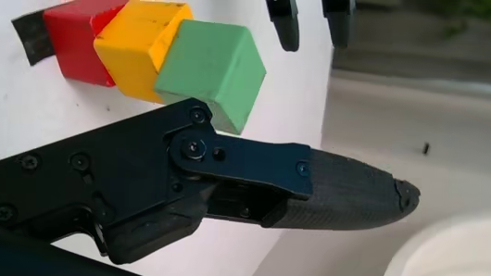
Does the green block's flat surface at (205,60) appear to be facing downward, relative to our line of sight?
No
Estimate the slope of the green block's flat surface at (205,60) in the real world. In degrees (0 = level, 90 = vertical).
87°
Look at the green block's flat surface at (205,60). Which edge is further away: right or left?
The left edge
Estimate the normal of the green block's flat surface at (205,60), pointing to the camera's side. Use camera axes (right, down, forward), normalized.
[-0.29, -0.38, -0.88]
